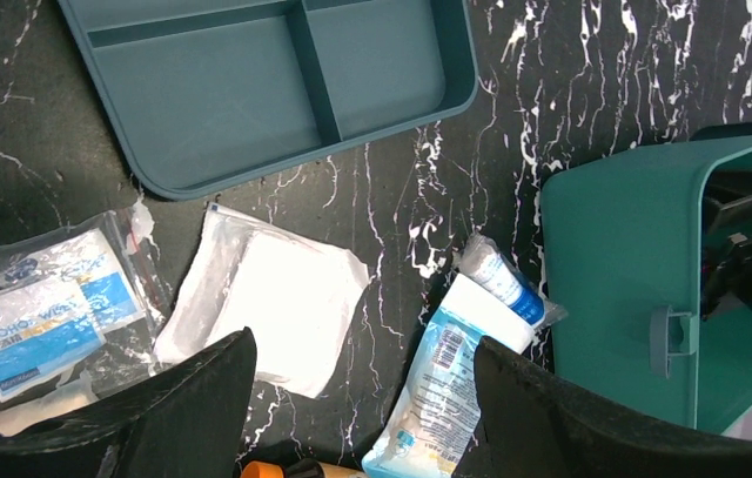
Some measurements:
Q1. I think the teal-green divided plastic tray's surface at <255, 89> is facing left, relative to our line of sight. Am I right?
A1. no

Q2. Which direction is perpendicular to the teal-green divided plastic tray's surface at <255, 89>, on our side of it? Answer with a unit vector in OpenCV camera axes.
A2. (0.52, 0.08, -0.85)

